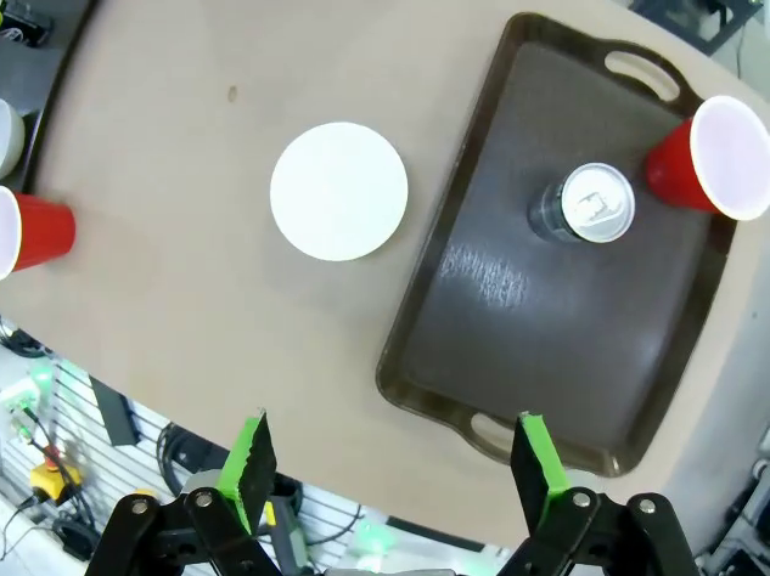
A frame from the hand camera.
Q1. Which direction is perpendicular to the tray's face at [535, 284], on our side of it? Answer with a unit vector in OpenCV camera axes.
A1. (-0.09, 0.11, -0.99)

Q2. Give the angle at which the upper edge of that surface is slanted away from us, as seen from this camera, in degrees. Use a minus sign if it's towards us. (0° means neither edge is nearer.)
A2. -6

